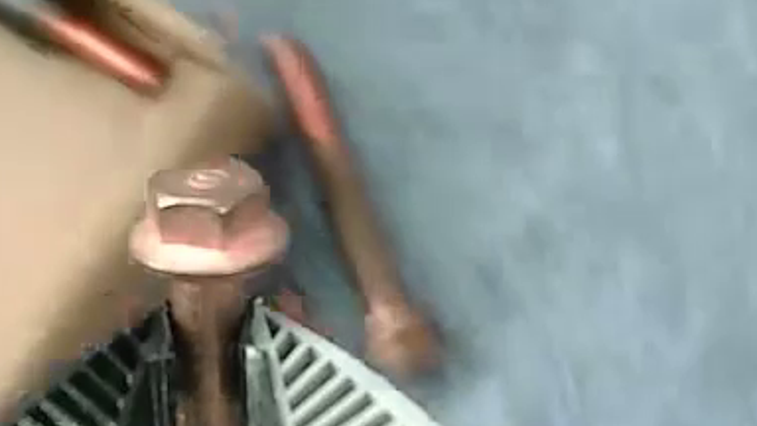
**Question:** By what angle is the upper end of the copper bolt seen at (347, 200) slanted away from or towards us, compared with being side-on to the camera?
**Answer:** 12° away from us

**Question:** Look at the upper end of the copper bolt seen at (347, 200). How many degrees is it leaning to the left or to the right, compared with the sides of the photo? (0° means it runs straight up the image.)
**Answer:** 20° to the left

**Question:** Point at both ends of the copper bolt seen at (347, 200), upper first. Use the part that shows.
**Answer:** (283, 29) and (412, 375)

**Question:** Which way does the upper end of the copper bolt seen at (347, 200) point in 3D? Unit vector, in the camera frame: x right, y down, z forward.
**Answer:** (-0.34, -0.92, 0.18)

